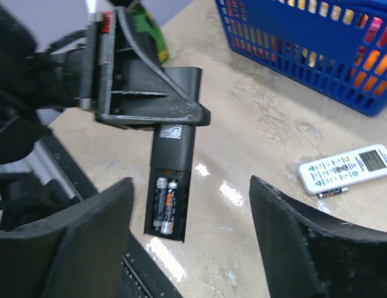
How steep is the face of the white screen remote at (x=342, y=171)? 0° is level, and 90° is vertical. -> 0°
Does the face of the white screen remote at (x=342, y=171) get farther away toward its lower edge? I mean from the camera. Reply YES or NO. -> NO
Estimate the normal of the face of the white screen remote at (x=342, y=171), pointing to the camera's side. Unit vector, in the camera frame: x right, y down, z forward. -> (-0.24, -0.45, -0.86)
